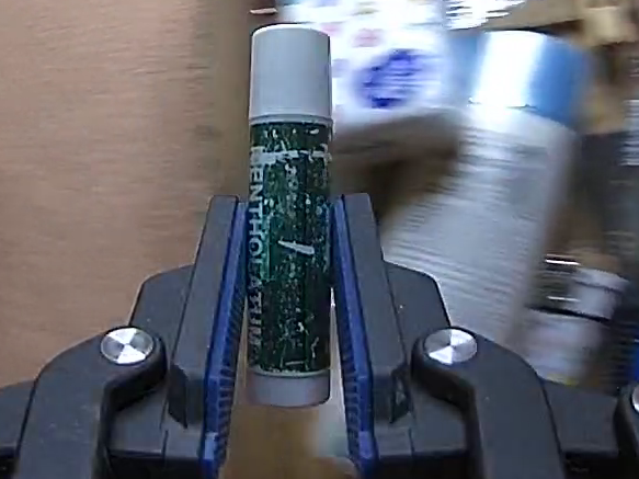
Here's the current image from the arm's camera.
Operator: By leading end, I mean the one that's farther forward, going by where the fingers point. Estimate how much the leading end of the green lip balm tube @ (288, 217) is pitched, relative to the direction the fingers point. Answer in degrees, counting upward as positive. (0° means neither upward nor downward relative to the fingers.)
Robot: 55
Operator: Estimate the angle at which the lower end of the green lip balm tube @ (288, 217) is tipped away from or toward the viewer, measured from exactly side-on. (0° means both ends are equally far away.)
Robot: 6° toward the viewer
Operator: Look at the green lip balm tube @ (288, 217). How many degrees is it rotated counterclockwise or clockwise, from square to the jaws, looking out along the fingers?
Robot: 1° clockwise
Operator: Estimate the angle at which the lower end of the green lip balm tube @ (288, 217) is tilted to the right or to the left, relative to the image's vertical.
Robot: 1° to the left
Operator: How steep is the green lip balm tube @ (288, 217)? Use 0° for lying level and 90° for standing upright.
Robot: 7°
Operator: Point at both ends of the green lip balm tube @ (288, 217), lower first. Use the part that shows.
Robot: (286, 408) and (290, 24)
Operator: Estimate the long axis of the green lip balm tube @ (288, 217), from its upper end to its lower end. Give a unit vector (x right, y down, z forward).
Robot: [0.00, 1.00, -0.07]
